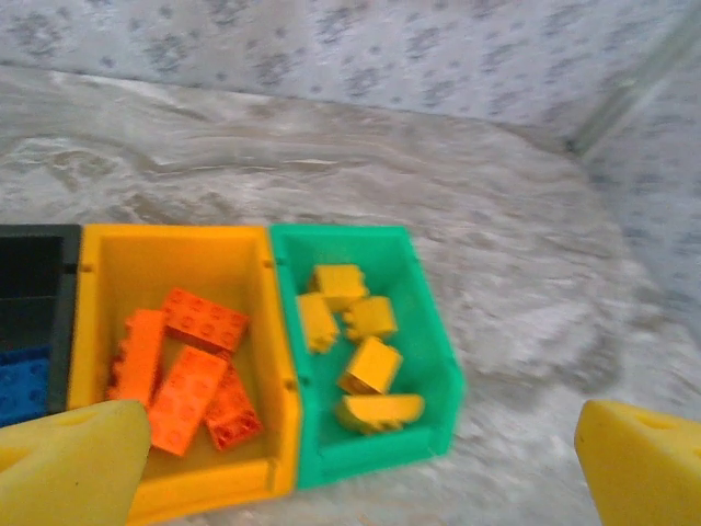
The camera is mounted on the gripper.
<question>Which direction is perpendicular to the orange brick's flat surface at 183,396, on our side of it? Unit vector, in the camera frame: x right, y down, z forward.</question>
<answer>(0.29, -0.48, -0.83)</answer>
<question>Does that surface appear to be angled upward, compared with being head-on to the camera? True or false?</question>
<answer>true</answer>
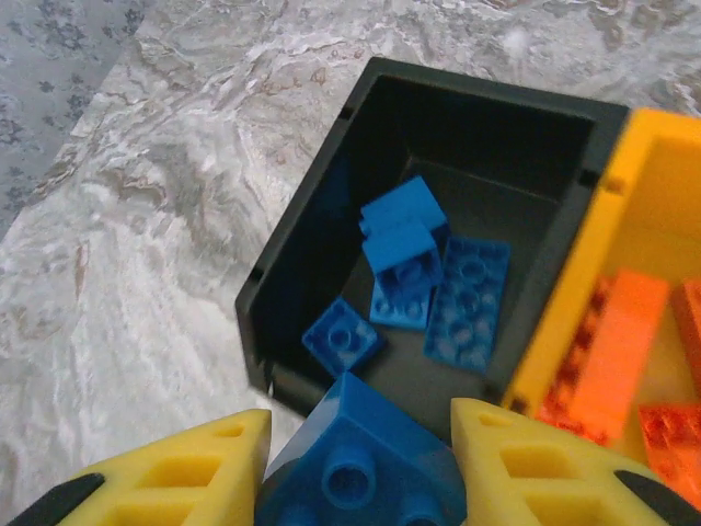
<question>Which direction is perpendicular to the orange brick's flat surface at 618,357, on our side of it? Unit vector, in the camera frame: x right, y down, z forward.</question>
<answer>(-0.32, -0.27, -0.91)</answer>
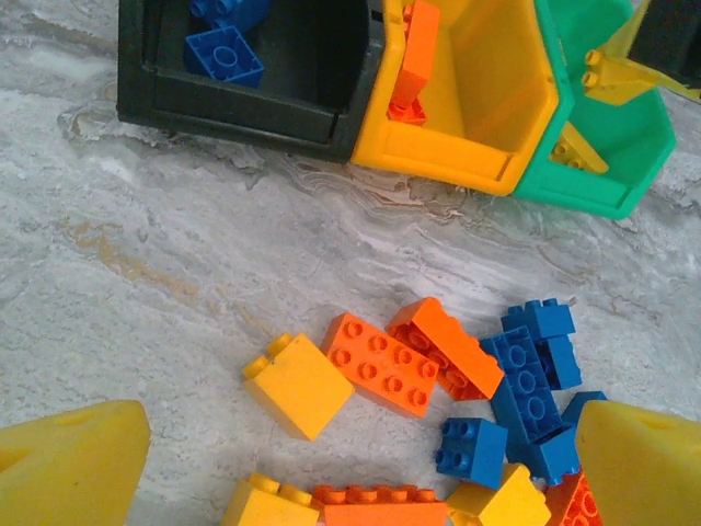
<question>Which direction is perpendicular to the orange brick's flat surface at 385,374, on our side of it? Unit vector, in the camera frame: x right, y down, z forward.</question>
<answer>(0.38, -0.27, -0.89)</answer>
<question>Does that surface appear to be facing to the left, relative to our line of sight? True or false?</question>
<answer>false</answer>
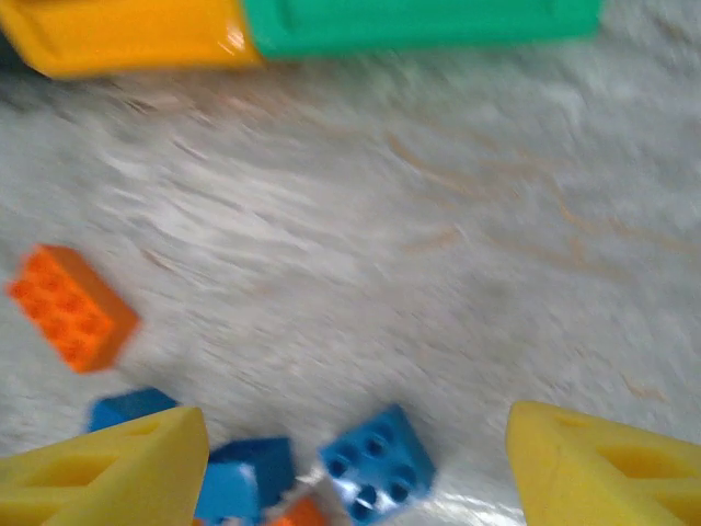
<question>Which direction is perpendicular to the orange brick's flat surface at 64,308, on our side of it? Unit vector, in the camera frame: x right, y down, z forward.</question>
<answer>(-0.30, -0.09, -0.95)</answer>
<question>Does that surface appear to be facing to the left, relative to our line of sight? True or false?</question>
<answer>true</answer>
